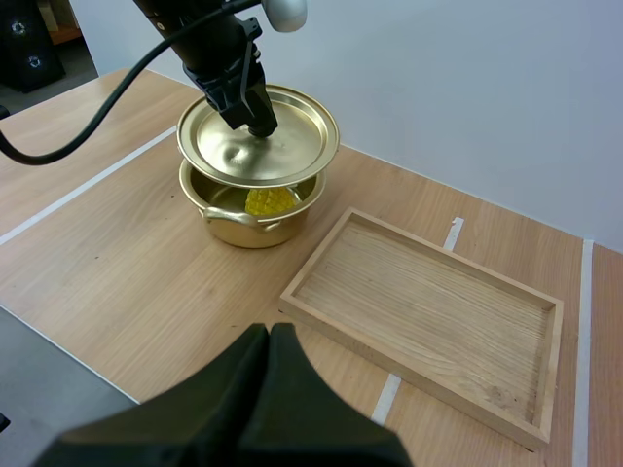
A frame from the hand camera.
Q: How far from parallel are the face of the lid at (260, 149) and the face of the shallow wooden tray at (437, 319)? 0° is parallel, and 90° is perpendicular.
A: 7°
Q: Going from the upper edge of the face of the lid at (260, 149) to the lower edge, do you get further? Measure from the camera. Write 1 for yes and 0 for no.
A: 0
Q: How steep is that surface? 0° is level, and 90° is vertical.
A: 7°
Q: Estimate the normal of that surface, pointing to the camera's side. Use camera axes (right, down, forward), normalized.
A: x=0.12, y=-0.58, z=-0.81
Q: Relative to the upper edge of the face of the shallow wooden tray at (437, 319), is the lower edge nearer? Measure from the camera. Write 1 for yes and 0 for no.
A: 1
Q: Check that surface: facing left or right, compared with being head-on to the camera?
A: right
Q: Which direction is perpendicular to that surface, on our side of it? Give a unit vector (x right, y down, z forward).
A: x=0.08, y=-0.67, z=-0.74
